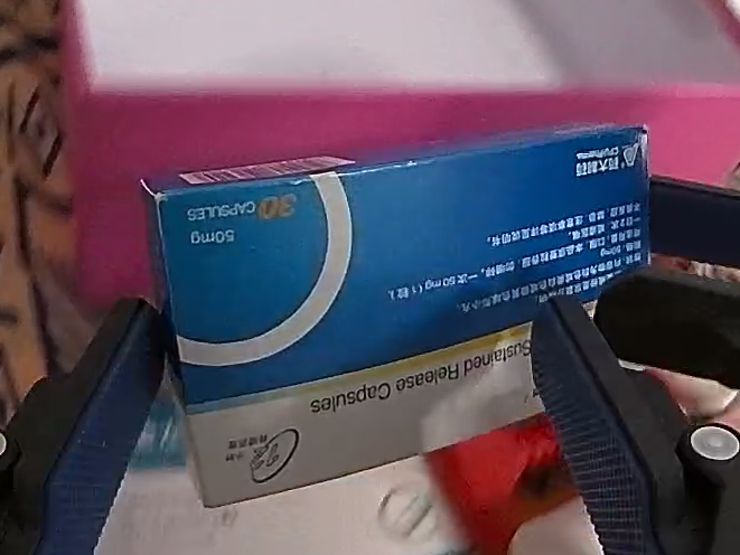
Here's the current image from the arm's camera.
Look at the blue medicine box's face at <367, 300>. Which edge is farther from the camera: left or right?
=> The right edge.
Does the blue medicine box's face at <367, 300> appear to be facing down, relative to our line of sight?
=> Yep.
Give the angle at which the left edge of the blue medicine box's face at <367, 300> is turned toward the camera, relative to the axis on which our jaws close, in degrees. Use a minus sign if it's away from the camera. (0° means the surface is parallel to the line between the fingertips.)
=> 22
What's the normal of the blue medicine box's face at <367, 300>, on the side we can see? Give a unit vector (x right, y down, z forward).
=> [0.41, 0.23, -0.89]
